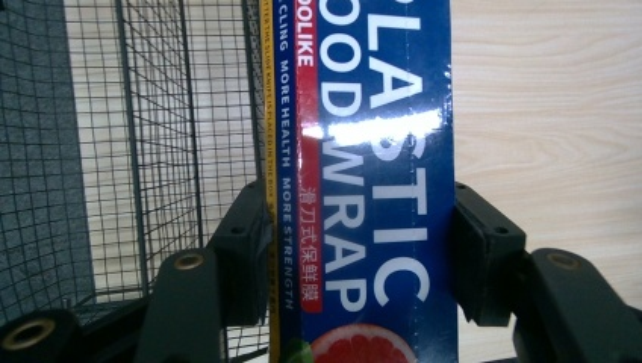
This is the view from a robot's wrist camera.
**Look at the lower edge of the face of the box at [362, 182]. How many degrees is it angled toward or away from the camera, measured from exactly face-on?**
toward by 3 deg

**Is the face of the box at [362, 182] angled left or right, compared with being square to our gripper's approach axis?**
right

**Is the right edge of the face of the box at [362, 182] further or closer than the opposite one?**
further

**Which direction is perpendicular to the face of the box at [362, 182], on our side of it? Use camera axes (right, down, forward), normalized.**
x=0.21, y=-0.05, z=-0.98

